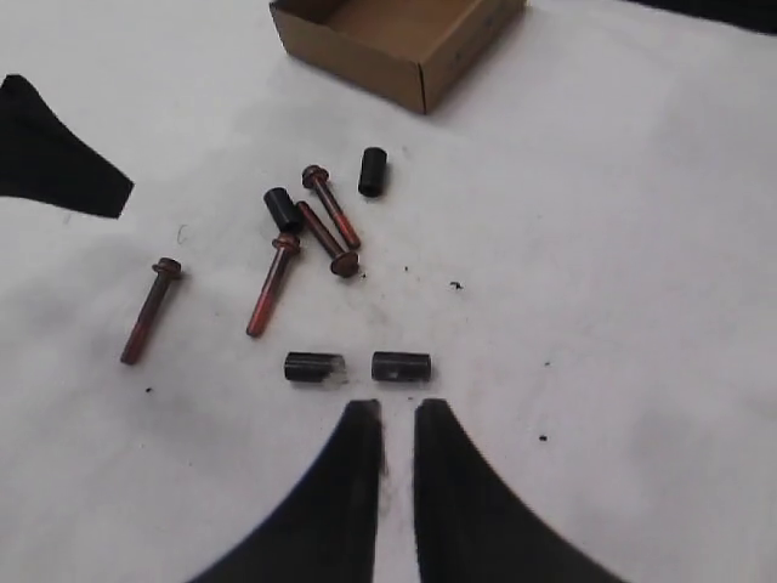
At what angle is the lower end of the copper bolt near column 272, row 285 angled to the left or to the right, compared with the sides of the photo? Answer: left by 21°
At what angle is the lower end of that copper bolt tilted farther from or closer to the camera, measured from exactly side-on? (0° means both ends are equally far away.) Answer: closer by 14°
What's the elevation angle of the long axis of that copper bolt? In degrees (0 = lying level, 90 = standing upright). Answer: 5°
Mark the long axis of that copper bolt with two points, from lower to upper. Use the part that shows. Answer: column 252, row 336 and column 291, row 234
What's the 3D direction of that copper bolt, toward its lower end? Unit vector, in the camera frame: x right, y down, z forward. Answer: x=-0.28, y=0.91, z=-0.29
